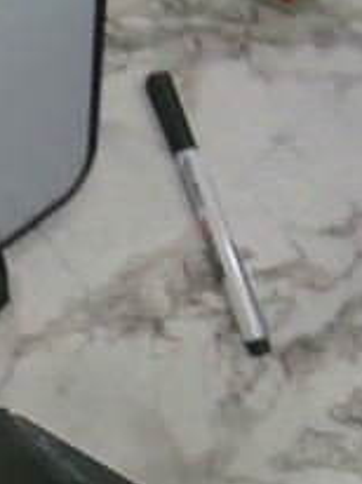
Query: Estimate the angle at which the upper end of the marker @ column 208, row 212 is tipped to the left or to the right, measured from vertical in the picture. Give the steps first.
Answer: Ends: upper column 154, row 72; lower column 263, row 354
Result: 21 degrees to the left.
